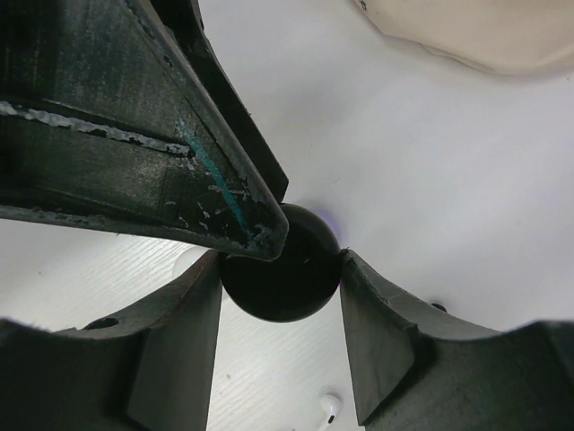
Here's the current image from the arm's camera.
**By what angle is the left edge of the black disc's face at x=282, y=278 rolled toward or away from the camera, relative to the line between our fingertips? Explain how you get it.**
Normal (right, down, forward): (-0.03, 0.24, -0.97)
Line between the fingertips: (1.00, 0.00, 0.01)
Result: 2° away

